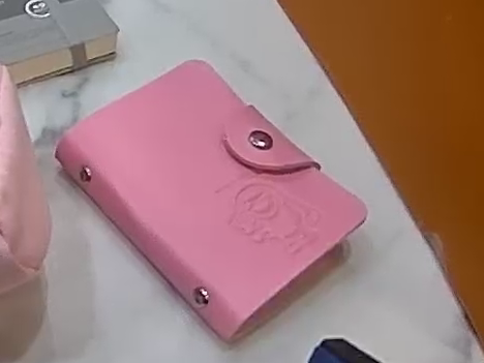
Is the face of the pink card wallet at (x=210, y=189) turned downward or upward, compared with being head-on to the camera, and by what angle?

up by 36°

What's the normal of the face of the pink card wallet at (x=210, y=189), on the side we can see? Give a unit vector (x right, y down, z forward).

x=0.14, y=-0.59, z=-0.80

